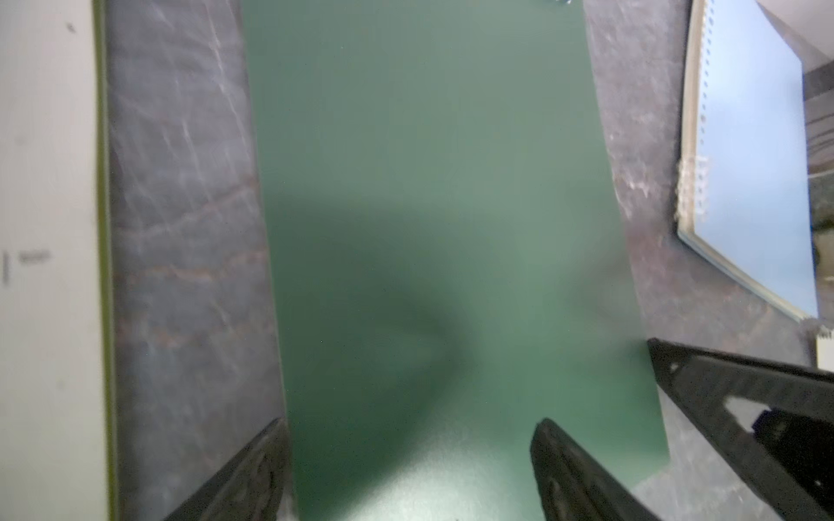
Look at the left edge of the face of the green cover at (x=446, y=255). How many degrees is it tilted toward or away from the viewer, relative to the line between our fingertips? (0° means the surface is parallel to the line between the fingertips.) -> 22° toward the viewer
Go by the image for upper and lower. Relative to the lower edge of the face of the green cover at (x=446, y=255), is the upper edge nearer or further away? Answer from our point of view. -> further away
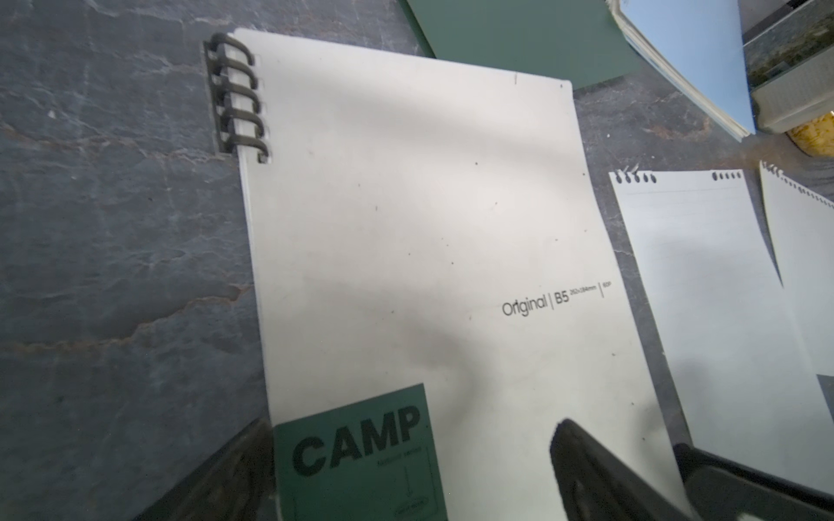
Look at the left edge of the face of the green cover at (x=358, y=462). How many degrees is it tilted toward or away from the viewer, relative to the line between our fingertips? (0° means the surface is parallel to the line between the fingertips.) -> 18° toward the viewer
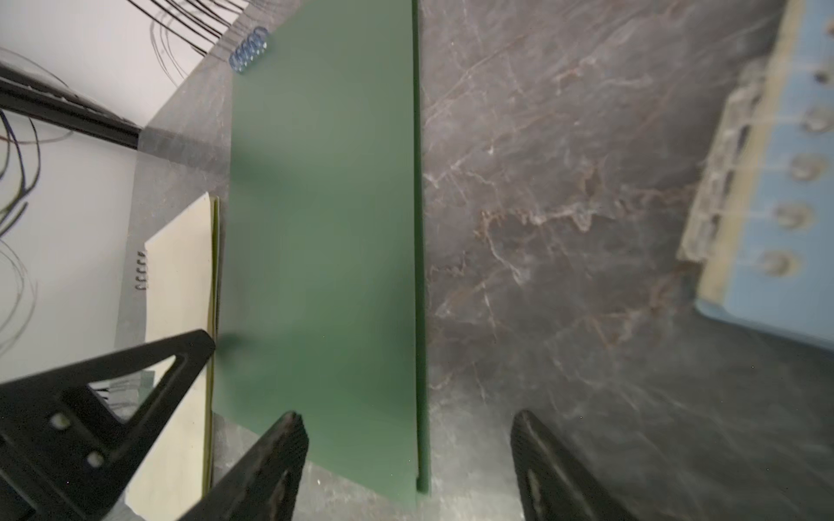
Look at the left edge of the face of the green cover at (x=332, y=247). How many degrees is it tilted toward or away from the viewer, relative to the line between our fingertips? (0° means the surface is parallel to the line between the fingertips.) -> 36° away from the viewer
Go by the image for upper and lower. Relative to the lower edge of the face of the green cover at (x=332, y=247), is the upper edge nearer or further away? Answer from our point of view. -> further away
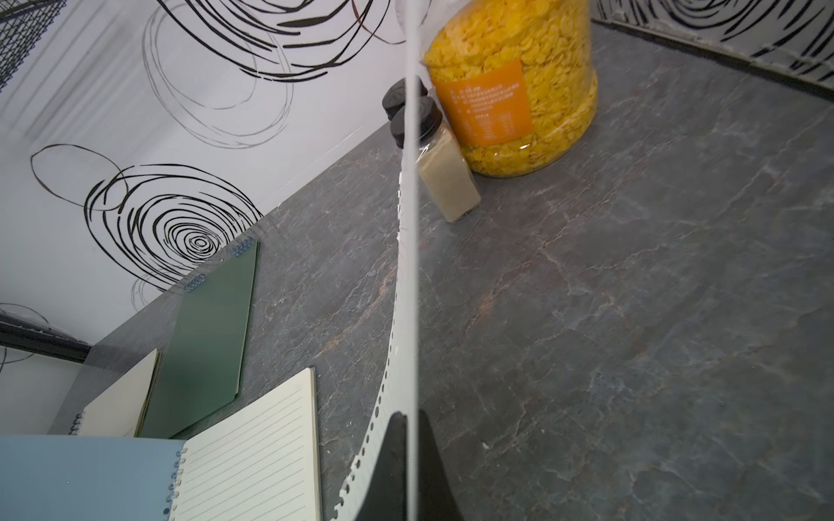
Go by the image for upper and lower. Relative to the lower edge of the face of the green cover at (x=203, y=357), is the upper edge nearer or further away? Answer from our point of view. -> further away
